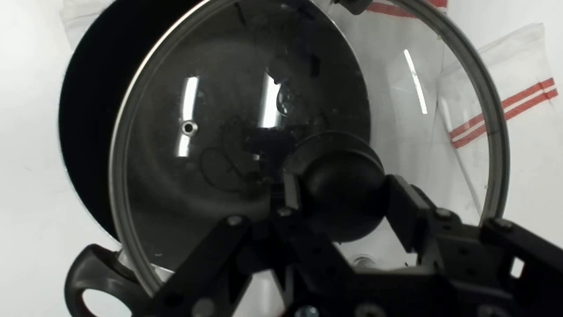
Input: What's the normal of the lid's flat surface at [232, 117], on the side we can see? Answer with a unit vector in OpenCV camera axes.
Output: (0.15, 0.13, -0.98)
